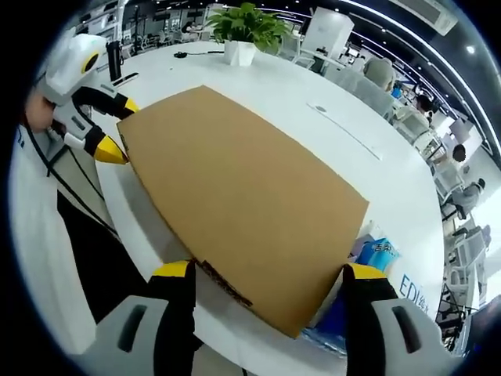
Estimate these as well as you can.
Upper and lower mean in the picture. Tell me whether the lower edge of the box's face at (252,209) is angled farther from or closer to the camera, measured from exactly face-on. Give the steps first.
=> Normal (right, down, forward): x=0.13, y=-0.55, z=-0.82
Result: closer
